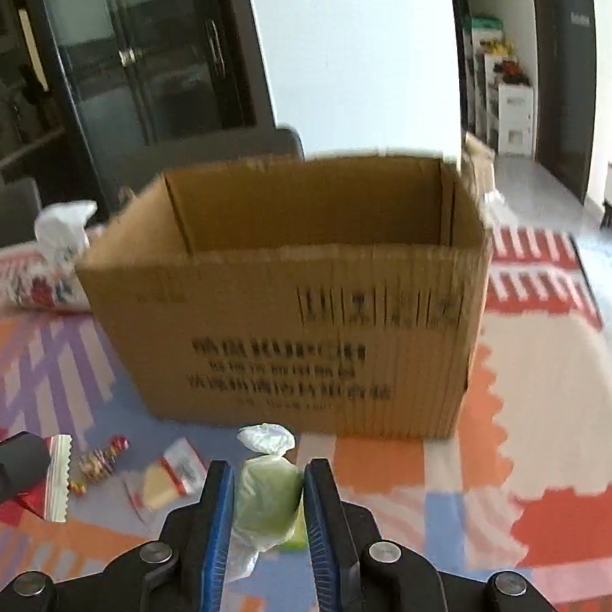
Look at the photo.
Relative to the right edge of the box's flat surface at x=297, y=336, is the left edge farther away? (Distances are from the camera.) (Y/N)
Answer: Y
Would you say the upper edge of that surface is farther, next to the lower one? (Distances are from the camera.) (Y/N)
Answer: N
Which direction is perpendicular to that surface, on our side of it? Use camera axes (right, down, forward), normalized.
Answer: [-0.16, 0.64, -0.75]
